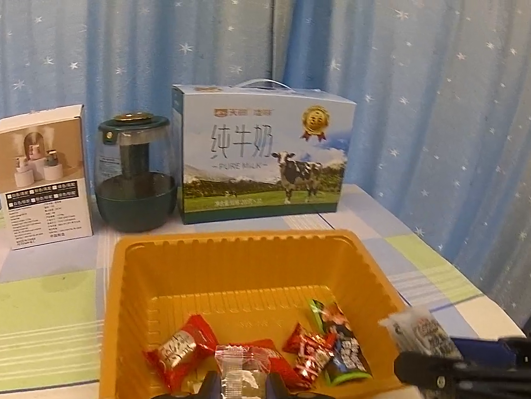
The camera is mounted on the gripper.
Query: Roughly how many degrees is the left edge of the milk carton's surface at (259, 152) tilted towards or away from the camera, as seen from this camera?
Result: 21° towards the camera.
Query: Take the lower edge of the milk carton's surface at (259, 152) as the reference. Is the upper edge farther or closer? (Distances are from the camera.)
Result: Closer.
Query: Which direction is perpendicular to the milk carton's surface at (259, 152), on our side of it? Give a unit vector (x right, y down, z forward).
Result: [0.36, 0.38, -0.85]
